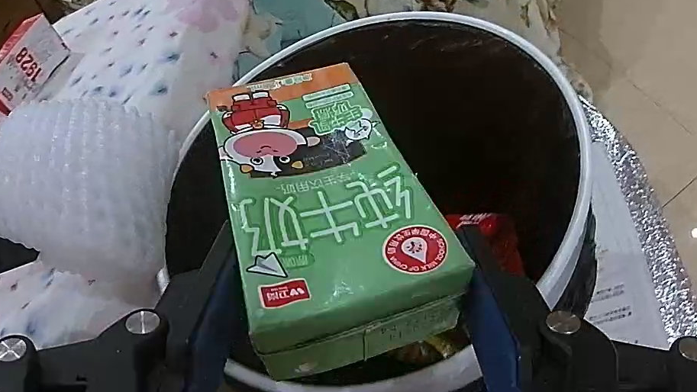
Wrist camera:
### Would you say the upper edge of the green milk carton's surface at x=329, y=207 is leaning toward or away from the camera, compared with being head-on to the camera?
Away

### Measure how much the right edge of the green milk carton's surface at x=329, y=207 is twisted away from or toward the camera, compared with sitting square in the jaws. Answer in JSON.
{"direction": "toward", "degrees": 3}

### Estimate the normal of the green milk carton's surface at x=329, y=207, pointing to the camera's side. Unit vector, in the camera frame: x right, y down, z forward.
(-0.05, -0.65, -0.76)

